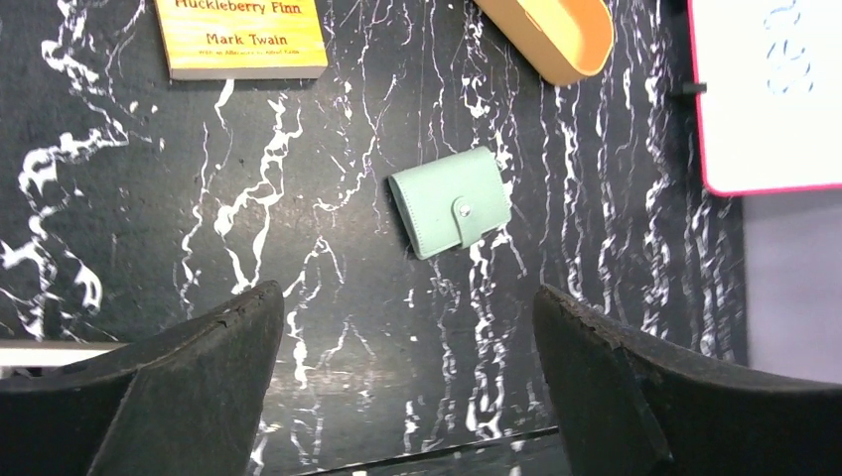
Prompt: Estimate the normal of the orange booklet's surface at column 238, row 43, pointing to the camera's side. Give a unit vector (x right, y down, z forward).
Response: x=0.48, y=-0.06, z=-0.88

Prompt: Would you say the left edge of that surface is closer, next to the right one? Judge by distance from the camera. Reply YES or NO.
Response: YES

